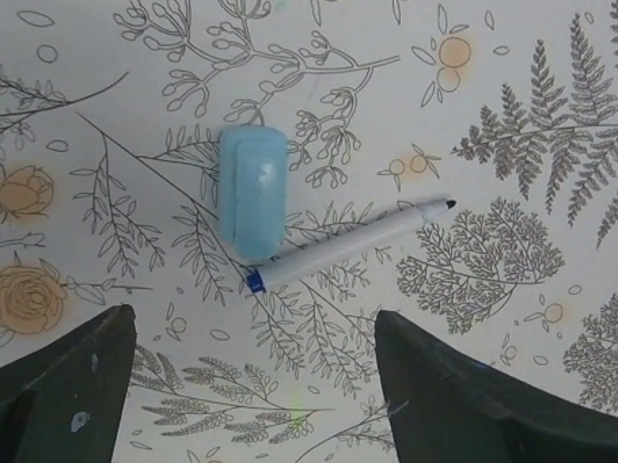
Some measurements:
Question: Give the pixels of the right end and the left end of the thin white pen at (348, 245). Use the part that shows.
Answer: (454, 200) and (249, 287)

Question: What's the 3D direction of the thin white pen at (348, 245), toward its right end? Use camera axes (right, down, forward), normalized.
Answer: [0.91, -0.38, 0.16]

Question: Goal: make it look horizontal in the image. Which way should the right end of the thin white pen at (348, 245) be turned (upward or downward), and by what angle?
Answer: turn it down by 23 degrees

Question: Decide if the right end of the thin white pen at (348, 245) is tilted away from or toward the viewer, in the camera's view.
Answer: away

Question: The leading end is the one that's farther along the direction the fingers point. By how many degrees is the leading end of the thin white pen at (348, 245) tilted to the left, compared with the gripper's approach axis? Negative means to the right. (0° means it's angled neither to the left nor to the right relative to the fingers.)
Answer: -70

